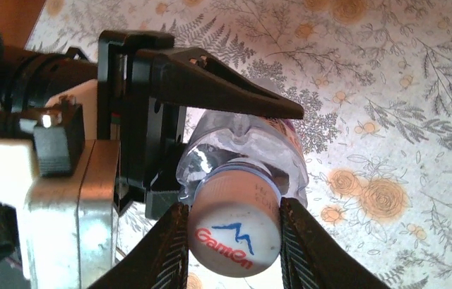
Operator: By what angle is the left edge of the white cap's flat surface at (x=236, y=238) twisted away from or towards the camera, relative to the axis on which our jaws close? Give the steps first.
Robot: Normal (right, down, forward): (-0.07, 0.32, -0.94)
Line between the fingertips: (1.00, -0.02, -0.02)
Result: 3 degrees away
